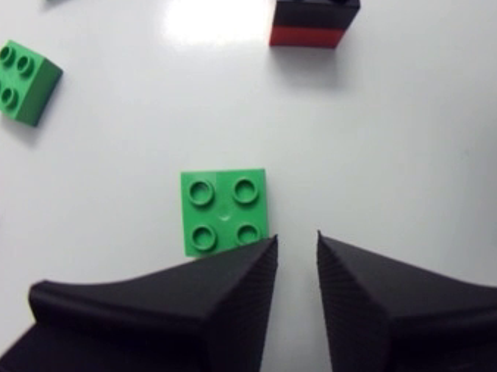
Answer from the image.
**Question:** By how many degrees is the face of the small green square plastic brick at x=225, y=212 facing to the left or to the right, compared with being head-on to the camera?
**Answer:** 0 deg.

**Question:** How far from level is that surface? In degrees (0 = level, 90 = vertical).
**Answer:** 4 deg.

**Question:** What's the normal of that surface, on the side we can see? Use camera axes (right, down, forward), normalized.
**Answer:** x=0.07, y=0.00, z=-1.00

